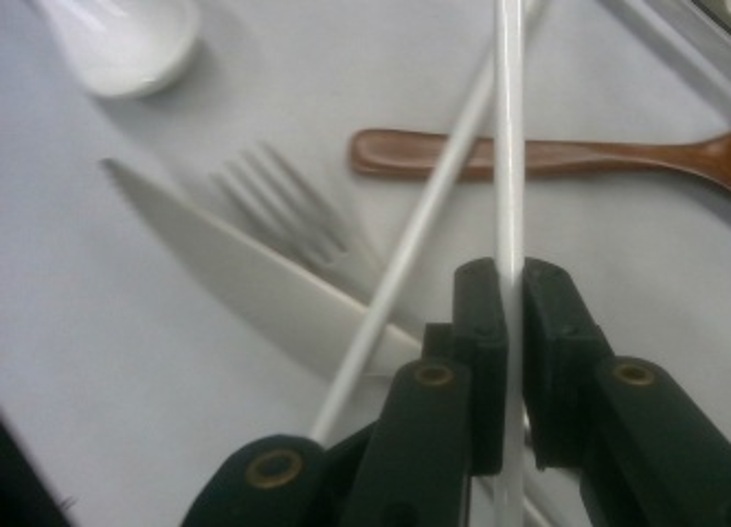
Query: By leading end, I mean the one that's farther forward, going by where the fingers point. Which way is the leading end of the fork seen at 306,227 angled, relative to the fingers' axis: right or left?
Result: left
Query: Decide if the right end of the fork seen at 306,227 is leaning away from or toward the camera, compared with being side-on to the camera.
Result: toward
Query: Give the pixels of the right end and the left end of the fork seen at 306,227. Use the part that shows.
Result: 378,287 and 226,159
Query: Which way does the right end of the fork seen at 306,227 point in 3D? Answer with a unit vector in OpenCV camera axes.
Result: [0.72, 0.61, -0.33]
